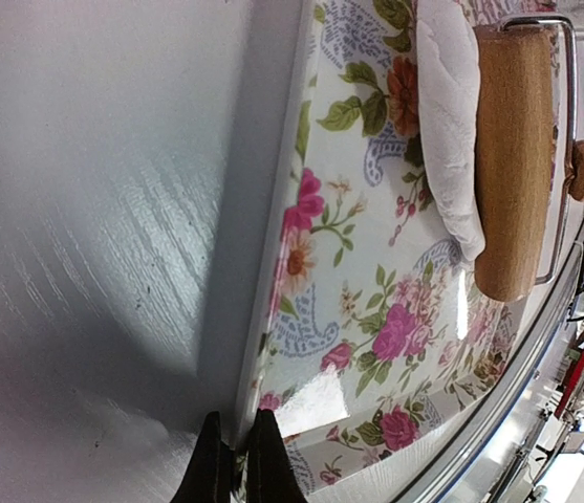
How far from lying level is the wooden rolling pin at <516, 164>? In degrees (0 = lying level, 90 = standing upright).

3 degrees

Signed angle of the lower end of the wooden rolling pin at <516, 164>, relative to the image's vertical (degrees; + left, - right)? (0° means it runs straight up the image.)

0

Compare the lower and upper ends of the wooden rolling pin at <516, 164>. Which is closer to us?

upper

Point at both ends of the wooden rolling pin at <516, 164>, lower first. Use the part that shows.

<503, 301> and <504, 26>

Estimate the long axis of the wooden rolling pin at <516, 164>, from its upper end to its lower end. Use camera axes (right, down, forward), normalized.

(0.20, 0.86, 0.48)

